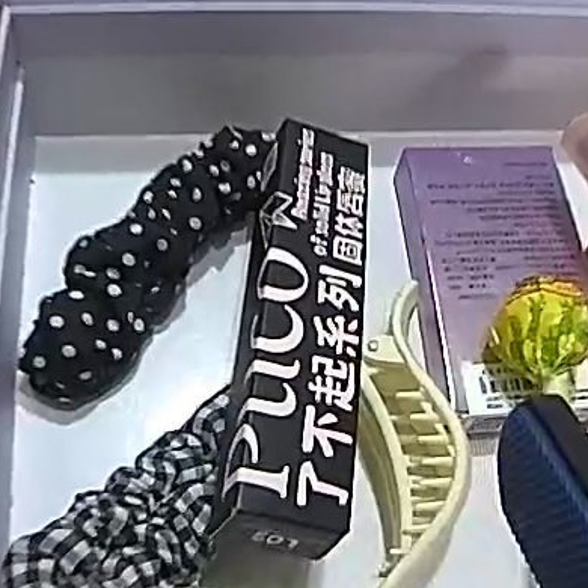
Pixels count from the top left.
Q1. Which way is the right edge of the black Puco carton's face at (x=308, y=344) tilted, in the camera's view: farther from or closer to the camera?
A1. farther

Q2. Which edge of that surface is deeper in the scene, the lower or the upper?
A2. upper

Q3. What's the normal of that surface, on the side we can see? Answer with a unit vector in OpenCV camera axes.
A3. [0.33, -0.55, -0.77]

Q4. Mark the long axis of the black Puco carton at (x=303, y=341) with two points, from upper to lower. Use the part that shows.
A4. (x=319, y=122) and (x=281, y=558)

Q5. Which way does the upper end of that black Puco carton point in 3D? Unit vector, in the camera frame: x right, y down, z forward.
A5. [0.07, -0.79, 0.61]

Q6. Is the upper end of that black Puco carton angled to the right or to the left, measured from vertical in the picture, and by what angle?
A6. right by 5 deg

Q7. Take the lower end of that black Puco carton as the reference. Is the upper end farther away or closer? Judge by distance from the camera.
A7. farther away

